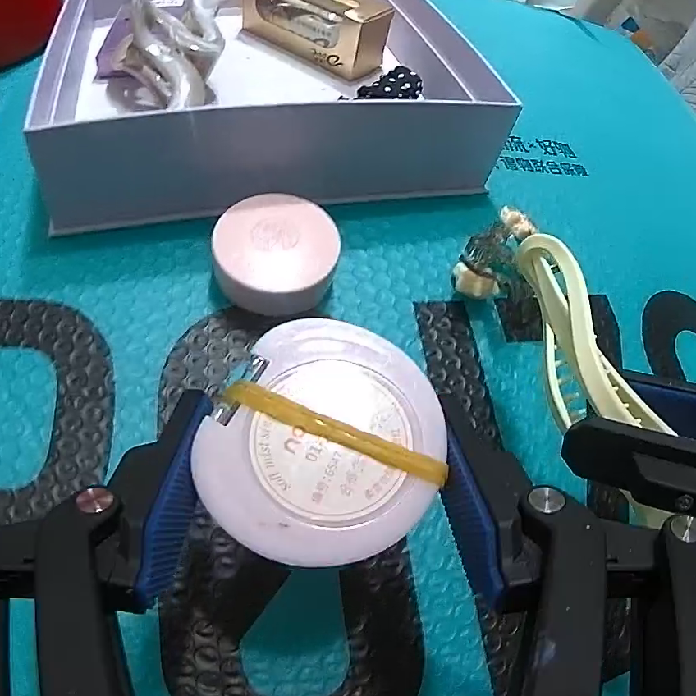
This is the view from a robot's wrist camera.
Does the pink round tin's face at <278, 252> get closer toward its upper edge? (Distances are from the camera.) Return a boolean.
false
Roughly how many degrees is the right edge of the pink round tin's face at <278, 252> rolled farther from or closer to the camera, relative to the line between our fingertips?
6° farther
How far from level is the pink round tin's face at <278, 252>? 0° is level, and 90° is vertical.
1°
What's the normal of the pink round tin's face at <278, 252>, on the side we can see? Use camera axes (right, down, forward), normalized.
(0.18, -0.44, -0.88)
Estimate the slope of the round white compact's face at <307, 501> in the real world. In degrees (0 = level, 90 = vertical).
2°
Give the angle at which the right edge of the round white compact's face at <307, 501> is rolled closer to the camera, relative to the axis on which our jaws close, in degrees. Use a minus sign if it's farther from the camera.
-6
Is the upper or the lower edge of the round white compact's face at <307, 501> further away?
upper
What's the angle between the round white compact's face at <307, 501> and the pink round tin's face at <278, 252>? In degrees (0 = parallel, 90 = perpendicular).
1°
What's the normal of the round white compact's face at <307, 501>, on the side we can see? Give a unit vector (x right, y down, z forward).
(0.17, -0.44, -0.88)
